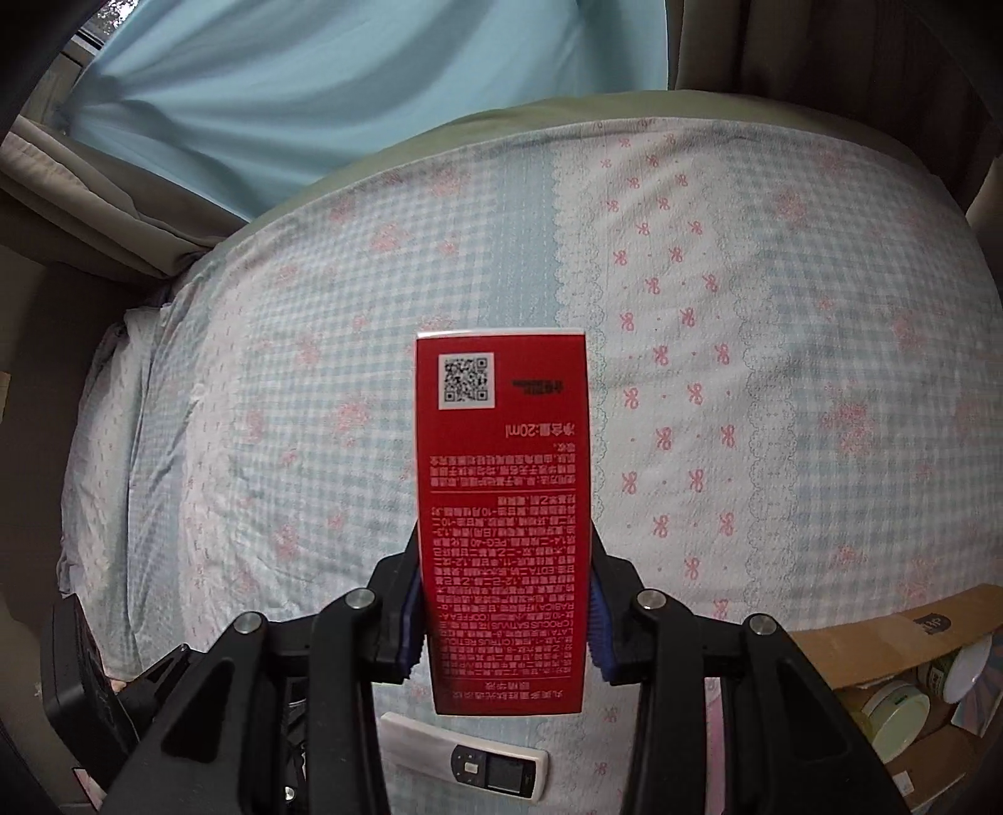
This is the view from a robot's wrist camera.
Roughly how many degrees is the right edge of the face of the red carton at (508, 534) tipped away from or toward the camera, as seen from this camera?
Toward by 2°.
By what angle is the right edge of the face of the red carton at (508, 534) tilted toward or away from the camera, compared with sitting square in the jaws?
Toward by 3°.
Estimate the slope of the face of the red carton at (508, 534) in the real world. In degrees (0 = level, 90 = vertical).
21°.
